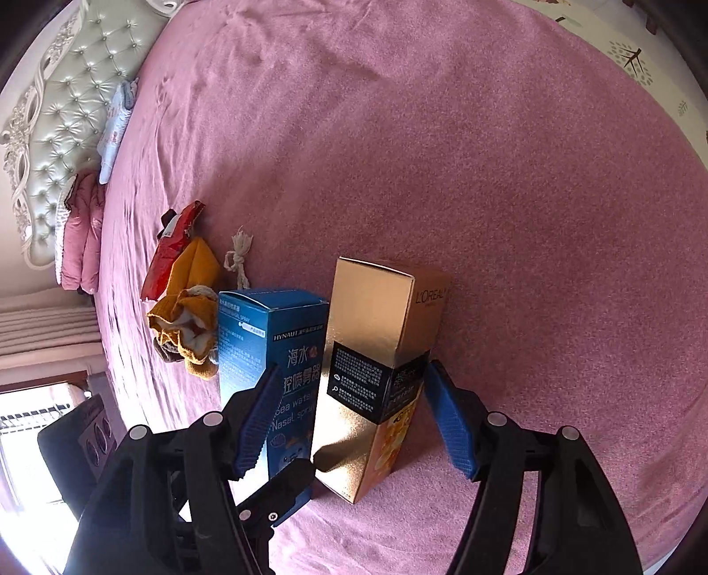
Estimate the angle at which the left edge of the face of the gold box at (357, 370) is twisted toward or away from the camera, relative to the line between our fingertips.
away from the camera by 32 degrees
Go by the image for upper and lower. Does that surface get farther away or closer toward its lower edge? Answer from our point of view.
farther away
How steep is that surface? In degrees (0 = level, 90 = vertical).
3 degrees
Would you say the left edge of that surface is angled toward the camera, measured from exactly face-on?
no
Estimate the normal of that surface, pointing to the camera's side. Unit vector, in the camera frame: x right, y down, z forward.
(-0.52, 0.07, -0.85)
